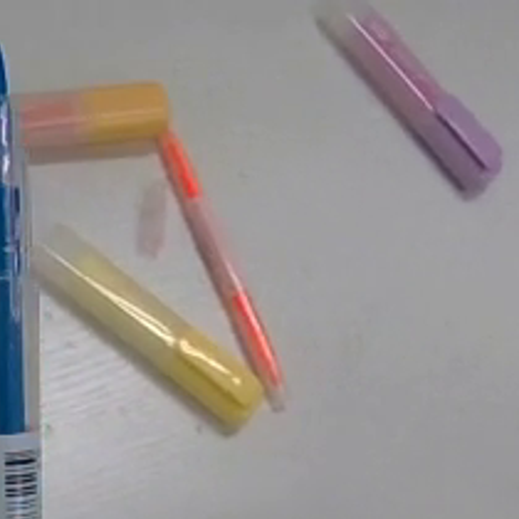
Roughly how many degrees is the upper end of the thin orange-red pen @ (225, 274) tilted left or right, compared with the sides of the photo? 24 degrees left
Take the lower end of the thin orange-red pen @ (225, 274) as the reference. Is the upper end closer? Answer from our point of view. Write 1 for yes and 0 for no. 0
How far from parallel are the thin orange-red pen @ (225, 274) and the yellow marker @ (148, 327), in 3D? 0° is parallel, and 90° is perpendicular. 29 degrees
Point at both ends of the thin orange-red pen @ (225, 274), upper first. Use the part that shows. (161, 133) and (284, 408)
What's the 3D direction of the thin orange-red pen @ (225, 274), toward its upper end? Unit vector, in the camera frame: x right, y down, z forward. (-0.42, -0.86, 0.30)
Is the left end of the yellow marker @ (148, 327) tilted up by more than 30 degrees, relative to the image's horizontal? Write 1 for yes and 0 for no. 1
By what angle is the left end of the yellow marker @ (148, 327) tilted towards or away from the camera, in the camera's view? 7 degrees away
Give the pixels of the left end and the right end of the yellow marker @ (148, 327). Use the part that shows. (39, 240) and (255, 412)
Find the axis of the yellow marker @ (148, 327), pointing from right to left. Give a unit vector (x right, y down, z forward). (-0.79, -0.62, 0.07)
